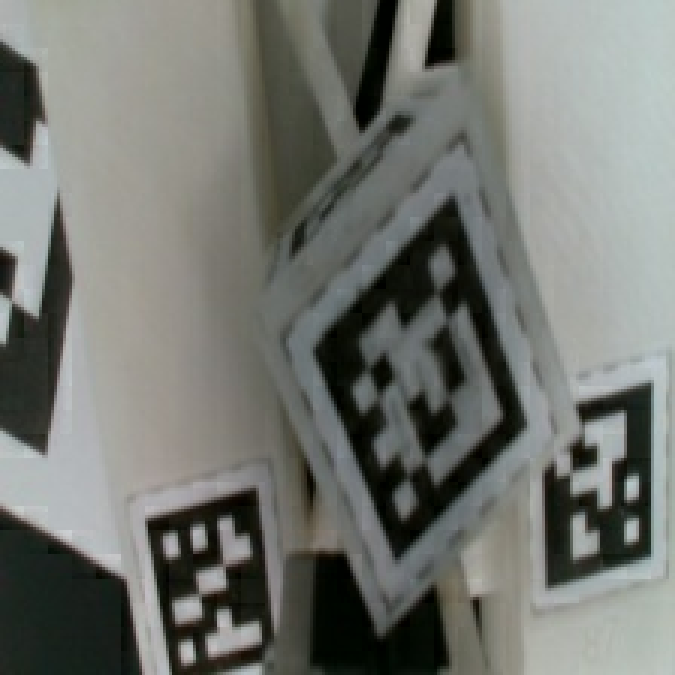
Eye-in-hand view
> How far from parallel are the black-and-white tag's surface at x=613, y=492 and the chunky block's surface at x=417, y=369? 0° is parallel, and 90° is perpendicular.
1°.
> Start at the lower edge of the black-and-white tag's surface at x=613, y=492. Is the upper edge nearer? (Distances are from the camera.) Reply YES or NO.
YES
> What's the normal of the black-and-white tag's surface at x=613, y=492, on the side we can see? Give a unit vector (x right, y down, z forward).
(0.00, 0.24, -0.97)
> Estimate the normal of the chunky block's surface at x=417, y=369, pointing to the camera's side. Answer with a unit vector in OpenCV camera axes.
(0.03, 0.24, -0.97)
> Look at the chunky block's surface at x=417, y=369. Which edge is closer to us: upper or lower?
Upper.
